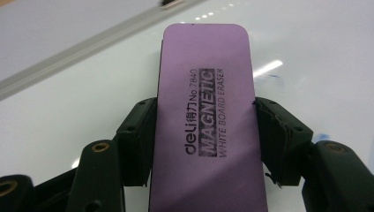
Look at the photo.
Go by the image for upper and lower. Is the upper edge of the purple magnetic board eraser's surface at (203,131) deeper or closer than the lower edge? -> Deeper.
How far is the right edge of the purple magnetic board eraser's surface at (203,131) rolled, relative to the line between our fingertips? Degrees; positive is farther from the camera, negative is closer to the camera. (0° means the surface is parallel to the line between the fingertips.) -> -1
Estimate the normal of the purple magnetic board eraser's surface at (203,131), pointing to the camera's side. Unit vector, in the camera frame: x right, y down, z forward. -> x=-0.01, y=-0.34, z=-0.94
